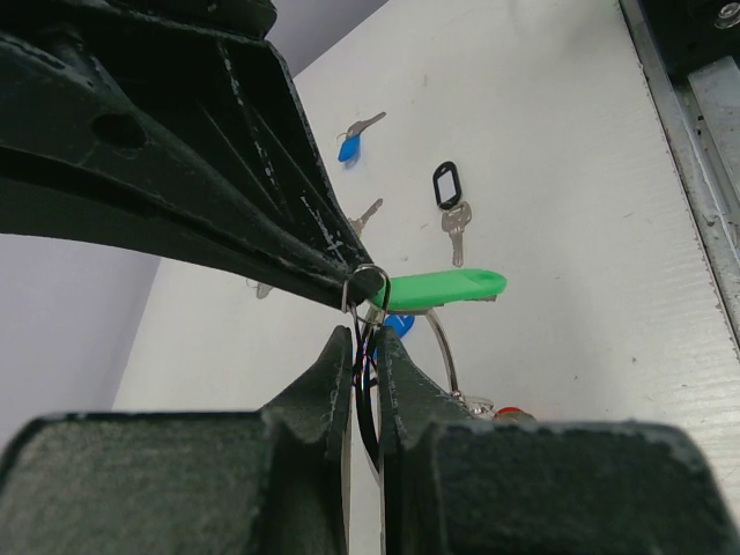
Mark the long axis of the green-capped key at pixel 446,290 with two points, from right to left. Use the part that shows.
507,282 and 387,298
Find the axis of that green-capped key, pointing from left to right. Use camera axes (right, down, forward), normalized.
(0.89, -0.10, 0.44)
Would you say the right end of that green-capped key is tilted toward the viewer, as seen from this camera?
nope
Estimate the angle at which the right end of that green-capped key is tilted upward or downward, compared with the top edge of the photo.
upward by 8°
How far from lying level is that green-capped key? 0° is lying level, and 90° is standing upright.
55°
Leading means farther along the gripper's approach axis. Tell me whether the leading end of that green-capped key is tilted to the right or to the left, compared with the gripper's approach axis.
to the right
